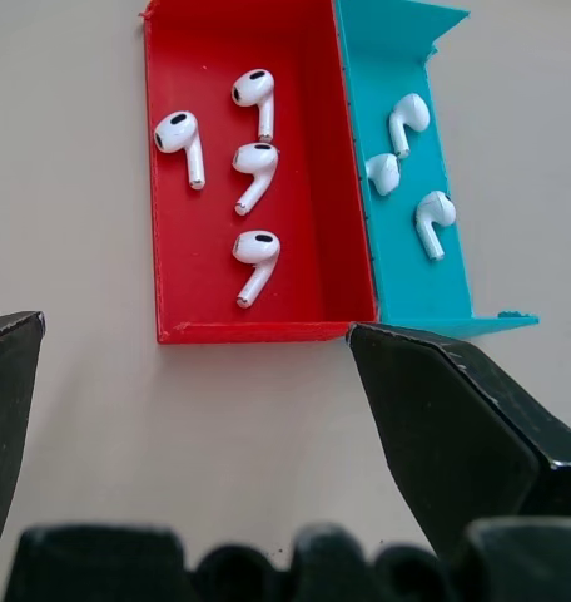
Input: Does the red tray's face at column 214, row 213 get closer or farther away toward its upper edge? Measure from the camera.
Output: Farther away.
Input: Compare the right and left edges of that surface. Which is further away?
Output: Right.
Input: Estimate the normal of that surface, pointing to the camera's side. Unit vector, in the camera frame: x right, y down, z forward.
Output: x=0.45, y=-0.24, z=-0.86
